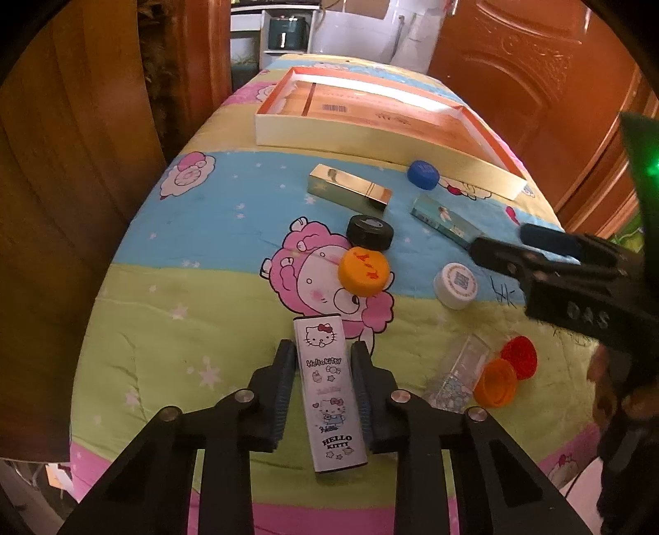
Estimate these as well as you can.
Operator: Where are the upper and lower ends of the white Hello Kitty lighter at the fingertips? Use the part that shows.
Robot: 316,315 and 342,469
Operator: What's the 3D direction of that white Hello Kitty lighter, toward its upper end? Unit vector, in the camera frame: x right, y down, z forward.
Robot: [-0.16, -0.84, 0.52]
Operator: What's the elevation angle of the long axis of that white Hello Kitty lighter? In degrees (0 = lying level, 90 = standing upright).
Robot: 1 degree
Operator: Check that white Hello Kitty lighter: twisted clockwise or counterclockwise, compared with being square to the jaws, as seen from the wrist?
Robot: counterclockwise
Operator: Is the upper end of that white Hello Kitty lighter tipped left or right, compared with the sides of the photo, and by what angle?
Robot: left by 10 degrees
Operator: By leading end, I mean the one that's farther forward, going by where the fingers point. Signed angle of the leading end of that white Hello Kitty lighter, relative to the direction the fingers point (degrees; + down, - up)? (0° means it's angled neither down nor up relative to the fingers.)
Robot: -46
